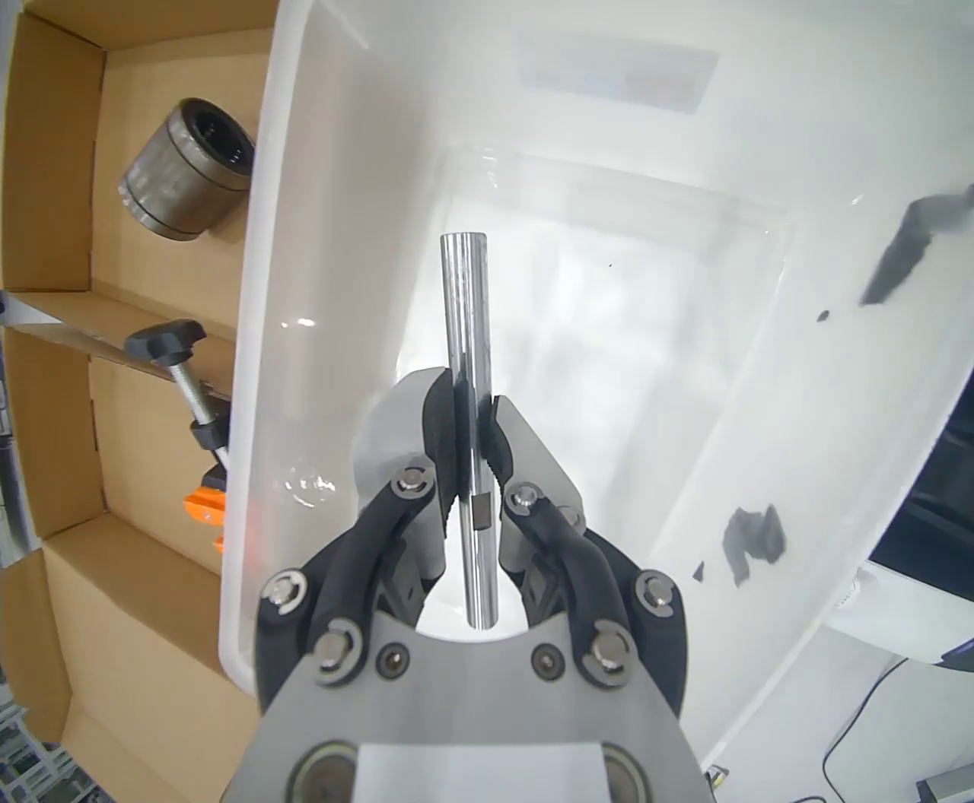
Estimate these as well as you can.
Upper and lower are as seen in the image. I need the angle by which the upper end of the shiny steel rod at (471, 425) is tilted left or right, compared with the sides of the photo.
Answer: Left by 3 degrees.
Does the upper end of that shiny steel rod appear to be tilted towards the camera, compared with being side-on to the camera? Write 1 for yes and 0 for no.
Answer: 1
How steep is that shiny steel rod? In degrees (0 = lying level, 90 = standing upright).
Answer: 0 degrees.
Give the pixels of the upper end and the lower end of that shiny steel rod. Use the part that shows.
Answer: (463, 232) and (481, 629)
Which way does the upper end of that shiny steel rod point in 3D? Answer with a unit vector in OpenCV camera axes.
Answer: (-0.04, -0.98, -0.19)
